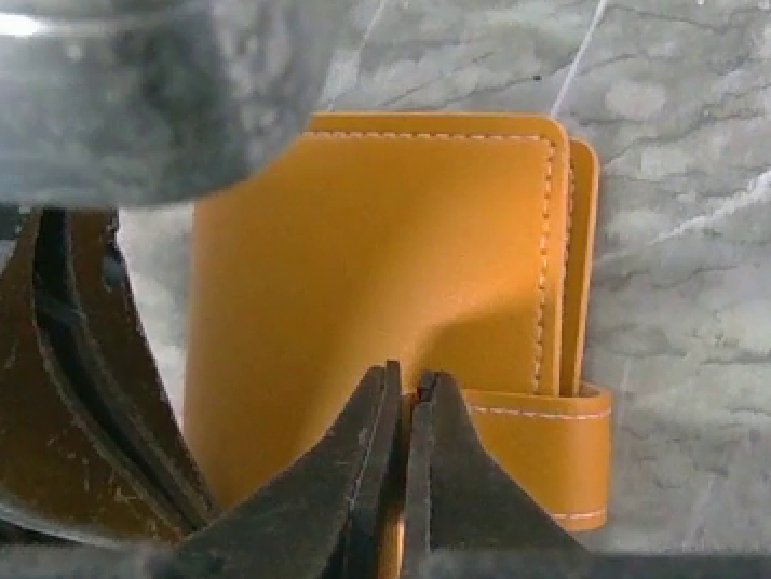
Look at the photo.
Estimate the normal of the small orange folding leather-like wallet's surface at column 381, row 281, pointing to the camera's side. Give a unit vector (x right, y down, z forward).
[-0.42, 0.04, -0.90]
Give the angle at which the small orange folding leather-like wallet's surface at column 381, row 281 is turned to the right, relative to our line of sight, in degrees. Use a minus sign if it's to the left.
-25
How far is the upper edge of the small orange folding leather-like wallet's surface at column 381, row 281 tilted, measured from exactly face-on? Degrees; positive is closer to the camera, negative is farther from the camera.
2
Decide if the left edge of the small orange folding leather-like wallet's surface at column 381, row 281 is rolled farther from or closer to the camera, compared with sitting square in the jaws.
Farther from the camera.
